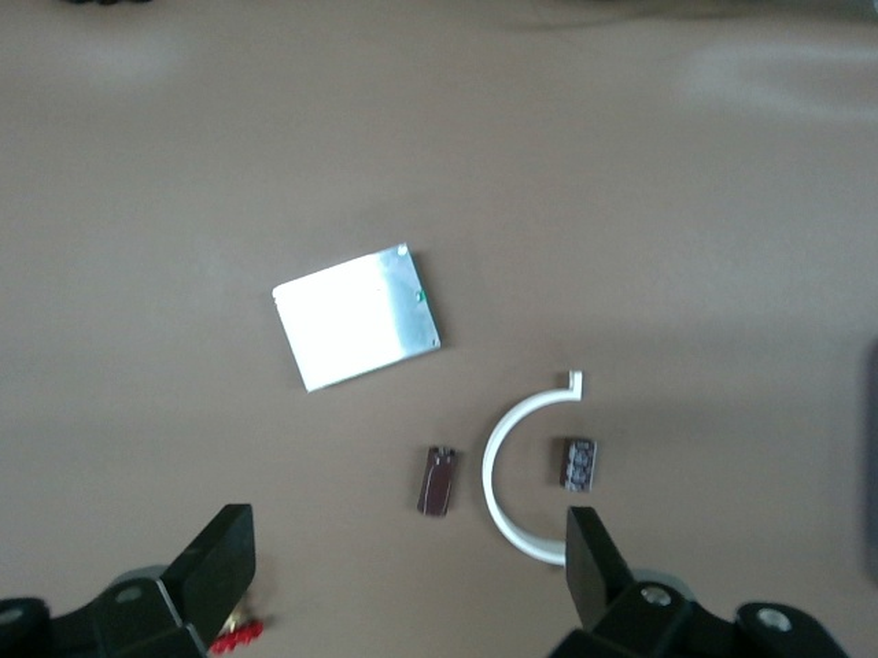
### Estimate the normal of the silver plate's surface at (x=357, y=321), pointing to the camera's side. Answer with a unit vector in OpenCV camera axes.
(-0.01, 0.04, -1.00)

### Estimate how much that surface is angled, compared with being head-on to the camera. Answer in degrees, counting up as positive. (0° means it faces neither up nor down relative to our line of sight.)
-2

